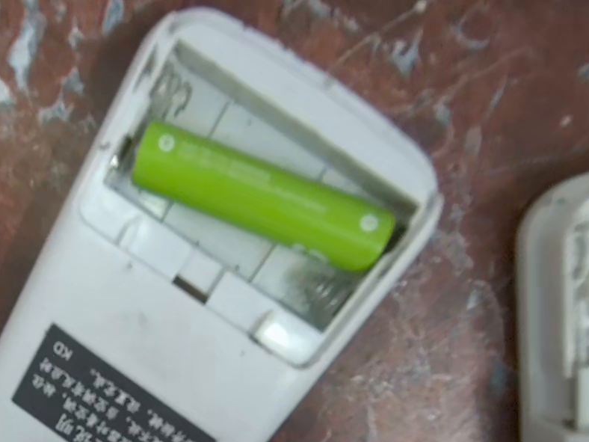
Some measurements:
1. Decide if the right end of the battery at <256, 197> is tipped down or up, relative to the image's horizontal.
down
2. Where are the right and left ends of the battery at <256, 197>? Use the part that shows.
<385, 249> and <135, 149>
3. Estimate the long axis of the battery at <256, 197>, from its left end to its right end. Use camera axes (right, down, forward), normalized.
x=0.91, y=0.41, z=0.10
